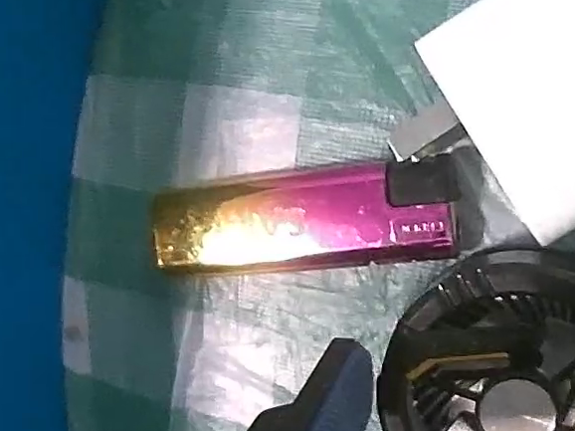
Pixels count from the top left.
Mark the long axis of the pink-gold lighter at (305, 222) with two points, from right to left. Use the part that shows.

(458, 205) and (153, 239)

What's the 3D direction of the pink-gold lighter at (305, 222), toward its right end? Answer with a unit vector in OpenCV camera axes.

[0.90, -0.10, -0.42]

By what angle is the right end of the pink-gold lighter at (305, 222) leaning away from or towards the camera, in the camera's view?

towards by 25 degrees

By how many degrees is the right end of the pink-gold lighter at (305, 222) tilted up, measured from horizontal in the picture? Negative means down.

6

